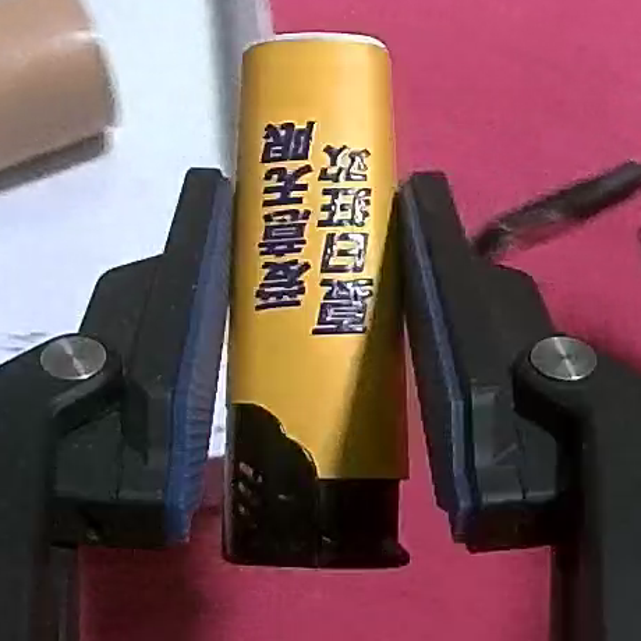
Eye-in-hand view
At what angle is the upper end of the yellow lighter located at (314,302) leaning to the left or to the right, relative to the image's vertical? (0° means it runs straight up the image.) 0°
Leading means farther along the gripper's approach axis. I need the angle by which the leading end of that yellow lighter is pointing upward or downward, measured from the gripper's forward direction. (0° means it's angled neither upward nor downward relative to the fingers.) upward by 43°
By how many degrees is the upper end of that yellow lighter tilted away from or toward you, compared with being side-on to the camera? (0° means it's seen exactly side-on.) away from me by 12°
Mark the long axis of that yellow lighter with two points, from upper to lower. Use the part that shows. (315,33) and (313,568)
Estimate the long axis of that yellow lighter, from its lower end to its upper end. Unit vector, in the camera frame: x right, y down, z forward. [0.00, -0.98, 0.18]
